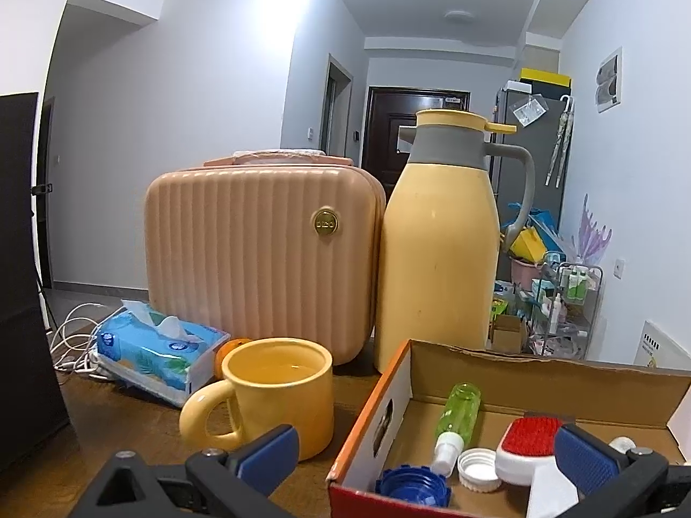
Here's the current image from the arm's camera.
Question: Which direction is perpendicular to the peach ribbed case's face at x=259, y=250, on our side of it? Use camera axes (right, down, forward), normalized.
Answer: [-0.21, 0.17, -0.96]

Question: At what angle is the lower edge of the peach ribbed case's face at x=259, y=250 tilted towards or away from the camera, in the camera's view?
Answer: 10 degrees away from the camera

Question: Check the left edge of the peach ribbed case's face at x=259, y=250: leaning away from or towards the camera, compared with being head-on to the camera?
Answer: away from the camera

